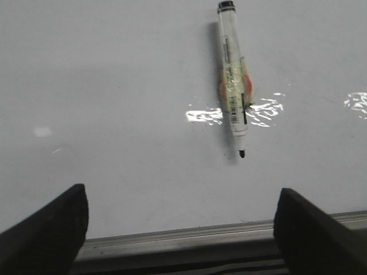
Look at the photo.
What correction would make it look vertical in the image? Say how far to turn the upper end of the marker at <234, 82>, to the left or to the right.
turn it to the right by 6°

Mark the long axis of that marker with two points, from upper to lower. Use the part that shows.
<225, 1> and <241, 157>

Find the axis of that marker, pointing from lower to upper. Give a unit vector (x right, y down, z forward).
x=-0.13, y=-0.98, z=-0.16

